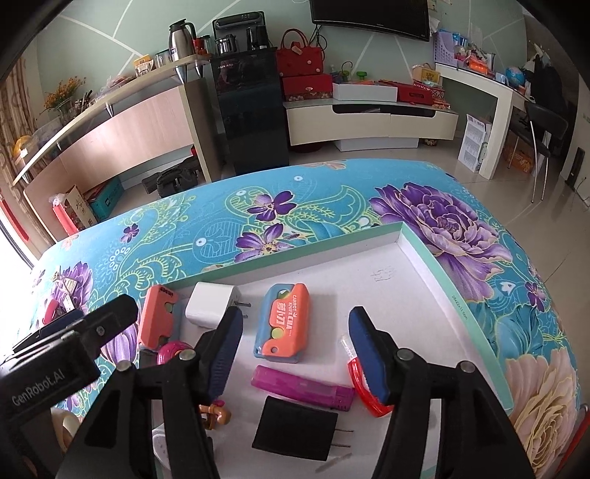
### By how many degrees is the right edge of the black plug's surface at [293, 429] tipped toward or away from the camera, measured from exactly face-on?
0 degrees

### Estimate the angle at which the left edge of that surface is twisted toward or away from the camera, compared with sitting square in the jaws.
0 degrees

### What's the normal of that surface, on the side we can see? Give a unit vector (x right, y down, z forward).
(0.01, -0.70, -0.71)

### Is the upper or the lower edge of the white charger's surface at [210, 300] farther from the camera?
the upper edge

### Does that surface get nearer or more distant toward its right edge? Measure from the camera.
nearer

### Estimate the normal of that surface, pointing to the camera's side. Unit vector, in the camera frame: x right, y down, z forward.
(-0.10, -0.69, -0.72)

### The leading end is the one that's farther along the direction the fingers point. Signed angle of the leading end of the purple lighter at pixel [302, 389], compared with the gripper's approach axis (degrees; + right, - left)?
-71

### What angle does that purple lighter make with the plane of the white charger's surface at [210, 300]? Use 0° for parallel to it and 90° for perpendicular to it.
0 degrees

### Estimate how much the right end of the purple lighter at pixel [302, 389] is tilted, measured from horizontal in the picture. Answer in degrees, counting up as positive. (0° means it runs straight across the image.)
-16

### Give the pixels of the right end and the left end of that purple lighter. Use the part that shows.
[352, 401] and [253, 373]

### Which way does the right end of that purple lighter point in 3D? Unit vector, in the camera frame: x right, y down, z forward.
(0.94, 0.16, -0.29)

